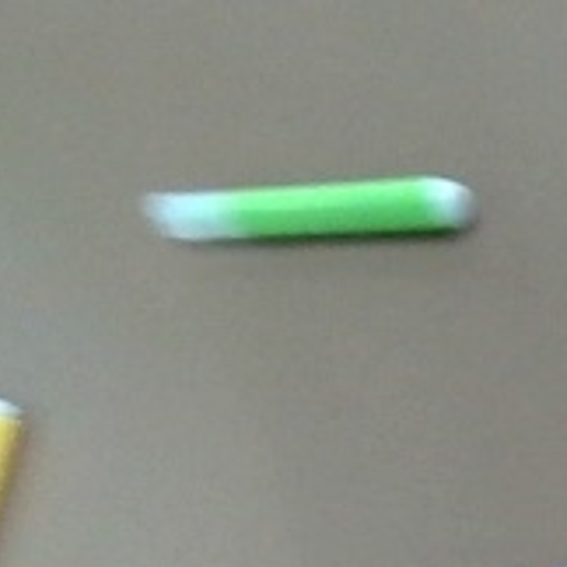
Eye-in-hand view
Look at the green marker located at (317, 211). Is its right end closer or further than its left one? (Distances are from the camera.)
Closer
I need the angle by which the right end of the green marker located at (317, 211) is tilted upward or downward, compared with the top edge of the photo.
3° up
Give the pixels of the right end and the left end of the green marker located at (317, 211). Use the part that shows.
(474, 203) and (147, 220)
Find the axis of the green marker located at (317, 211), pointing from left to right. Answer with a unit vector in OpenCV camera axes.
(0.70, -0.08, -0.71)
